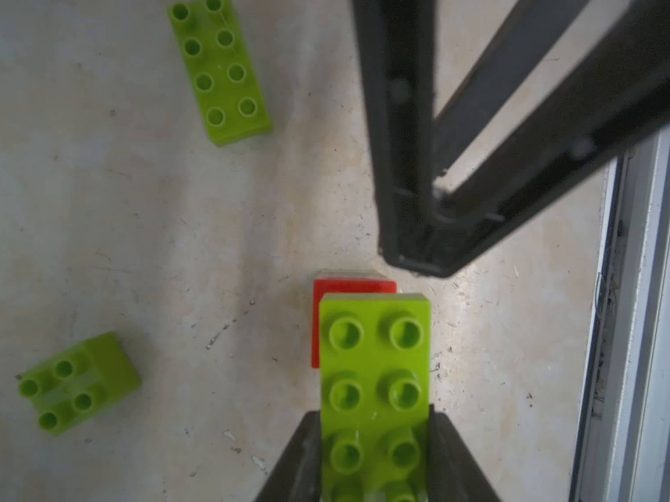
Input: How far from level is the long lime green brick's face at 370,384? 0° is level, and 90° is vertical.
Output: 8 degrees
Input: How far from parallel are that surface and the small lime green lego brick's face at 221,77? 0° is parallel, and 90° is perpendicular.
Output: 8 degrees
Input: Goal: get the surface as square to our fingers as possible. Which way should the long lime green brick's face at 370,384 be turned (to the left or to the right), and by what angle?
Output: turn it right by 1 degree
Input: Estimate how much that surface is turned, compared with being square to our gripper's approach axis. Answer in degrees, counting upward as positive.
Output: 26
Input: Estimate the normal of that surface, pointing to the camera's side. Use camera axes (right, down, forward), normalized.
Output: [-0.12, 0.01, -0.99]
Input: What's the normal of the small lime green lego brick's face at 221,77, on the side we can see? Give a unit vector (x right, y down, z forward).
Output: [0.02, 0.04, -1.00]
